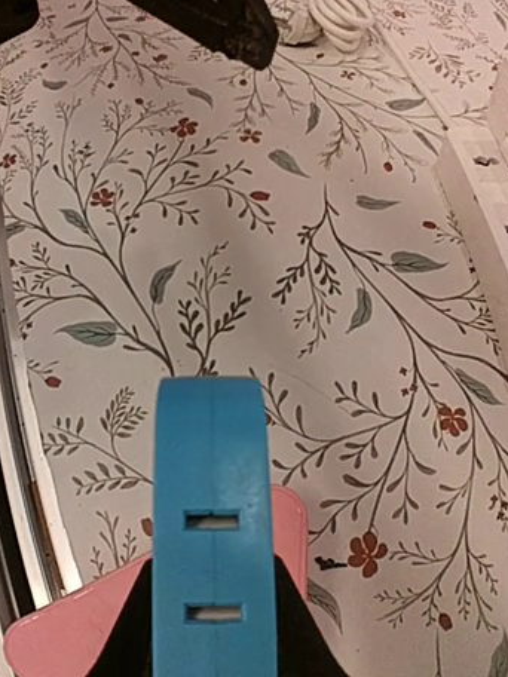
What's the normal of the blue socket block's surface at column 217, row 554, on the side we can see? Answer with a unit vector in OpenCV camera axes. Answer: [0.03, -0.48, -0.88]
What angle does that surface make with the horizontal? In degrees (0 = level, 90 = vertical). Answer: 4°
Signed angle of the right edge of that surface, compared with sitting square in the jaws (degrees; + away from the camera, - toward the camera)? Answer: -2
